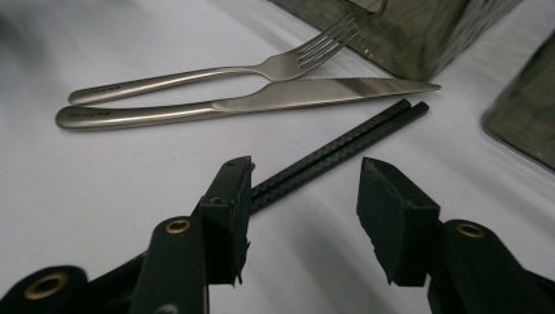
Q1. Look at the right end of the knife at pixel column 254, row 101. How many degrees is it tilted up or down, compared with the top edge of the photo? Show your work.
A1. Ends: right column 439, row 78; left column 58, row 127
Result: up by 7°

